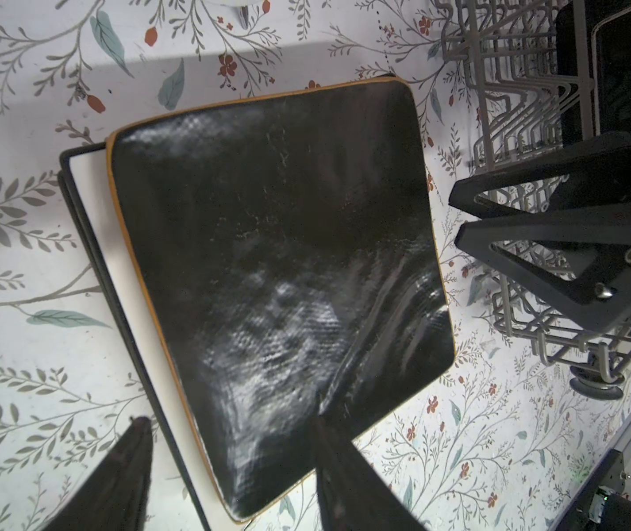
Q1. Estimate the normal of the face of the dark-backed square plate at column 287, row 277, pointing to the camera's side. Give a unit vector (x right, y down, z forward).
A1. (0.63, 0.05, -0.77)

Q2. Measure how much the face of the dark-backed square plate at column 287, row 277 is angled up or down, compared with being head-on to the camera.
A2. down by 6°

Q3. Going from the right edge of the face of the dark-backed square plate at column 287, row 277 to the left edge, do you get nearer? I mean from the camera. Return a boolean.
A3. true

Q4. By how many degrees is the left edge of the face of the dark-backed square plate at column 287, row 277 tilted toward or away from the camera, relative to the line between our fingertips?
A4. toward by 24°

